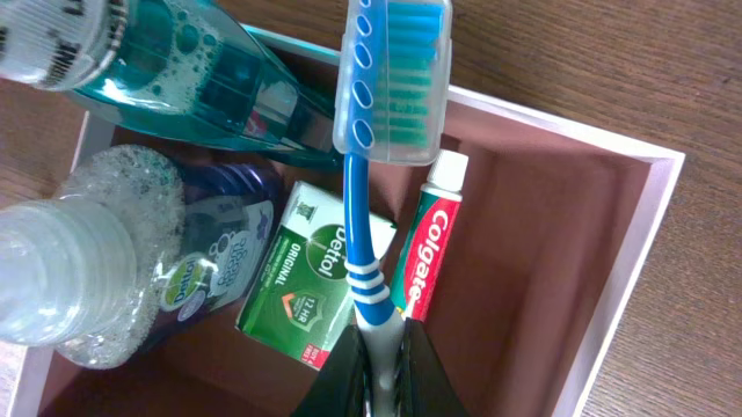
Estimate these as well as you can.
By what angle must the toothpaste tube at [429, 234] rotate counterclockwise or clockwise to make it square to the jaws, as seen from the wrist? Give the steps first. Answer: Ends: upper [456, 152]; lower [403, 316]
Axis, lower to upper (right, down, forward): [0.29, -0.95, -0.12]
Fingers: [0.00, -0.42, 0.91]
Result: turn it CCW by 17 degrees
